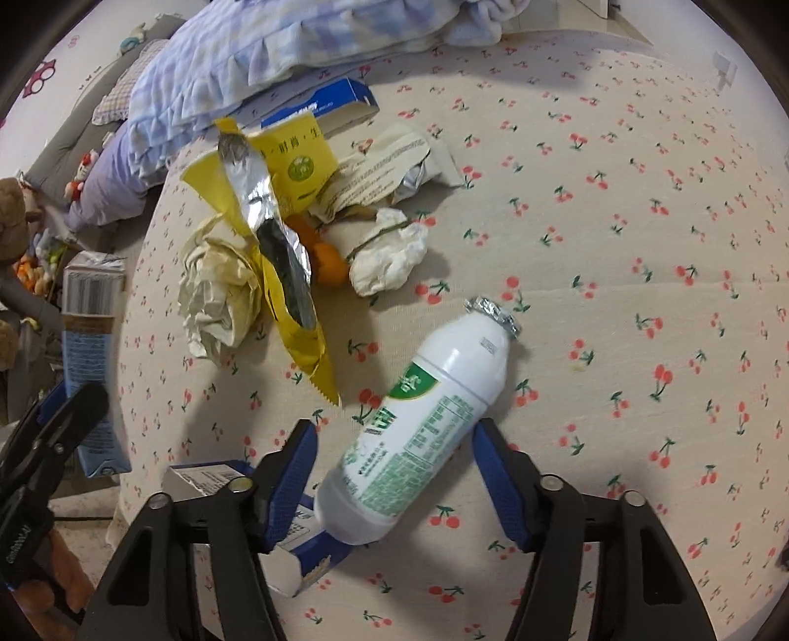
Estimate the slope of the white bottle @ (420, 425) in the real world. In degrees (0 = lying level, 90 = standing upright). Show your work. Ends: lower (330, 534); upper (504, 309)
Axis, upper to lower (right, down, forward): x=-0.60, y=0.79, z=-0.10
Up: x=-0.29, y=-0.27, z=-0.92
Result: 3°
